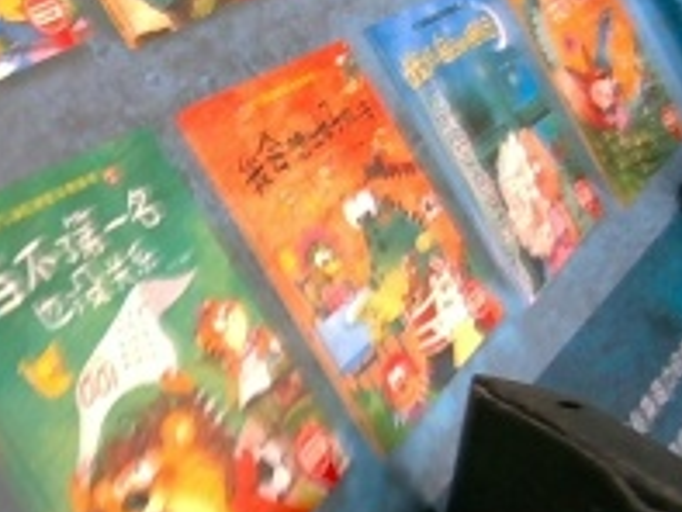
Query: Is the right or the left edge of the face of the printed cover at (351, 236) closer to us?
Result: left
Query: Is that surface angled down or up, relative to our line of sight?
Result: up
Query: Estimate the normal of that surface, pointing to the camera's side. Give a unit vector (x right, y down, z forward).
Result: [0.71, -0.37, -0.60]
